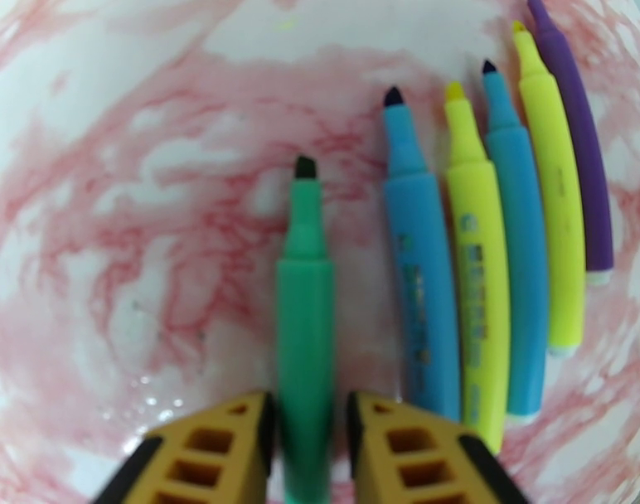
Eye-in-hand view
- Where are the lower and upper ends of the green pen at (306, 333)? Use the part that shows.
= (307, 503) and (307, 156)
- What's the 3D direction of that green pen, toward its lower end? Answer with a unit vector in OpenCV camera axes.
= [0.00, 1.00, 0.00]
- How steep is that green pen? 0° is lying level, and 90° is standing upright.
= 3°
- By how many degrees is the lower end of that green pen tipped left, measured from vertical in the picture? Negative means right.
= 0
